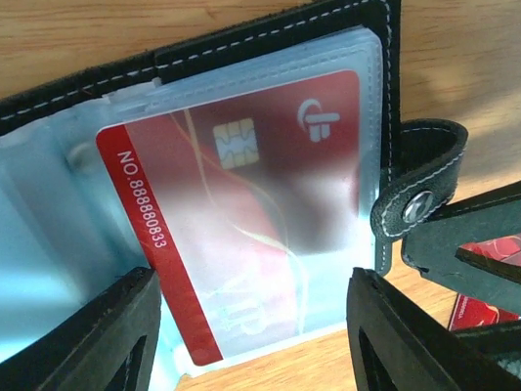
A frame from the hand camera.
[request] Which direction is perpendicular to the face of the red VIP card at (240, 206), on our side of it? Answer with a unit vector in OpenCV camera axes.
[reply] x=0.34, y=0.56, z=-0.76
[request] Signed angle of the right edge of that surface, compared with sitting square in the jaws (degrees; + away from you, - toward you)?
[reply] 20
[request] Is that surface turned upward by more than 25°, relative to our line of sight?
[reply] no
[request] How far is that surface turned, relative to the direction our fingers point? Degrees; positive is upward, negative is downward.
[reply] -4
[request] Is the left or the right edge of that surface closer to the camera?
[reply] the left edge
